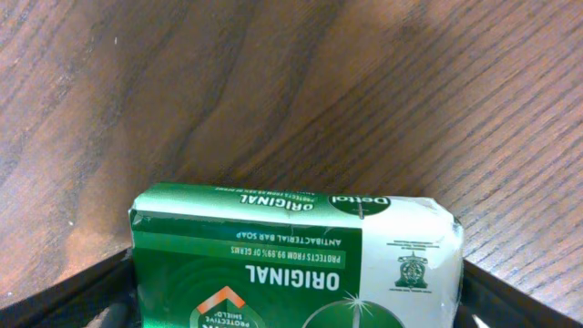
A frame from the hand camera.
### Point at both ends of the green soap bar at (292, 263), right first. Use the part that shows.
(466, 260) and (119, 264)

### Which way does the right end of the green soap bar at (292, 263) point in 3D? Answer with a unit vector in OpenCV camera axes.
[1.00, -0.04, -0.09]

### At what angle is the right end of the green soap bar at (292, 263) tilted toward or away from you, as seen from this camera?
7 degrees toward

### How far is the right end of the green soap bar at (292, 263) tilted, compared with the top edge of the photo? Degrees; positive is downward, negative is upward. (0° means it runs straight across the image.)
-1

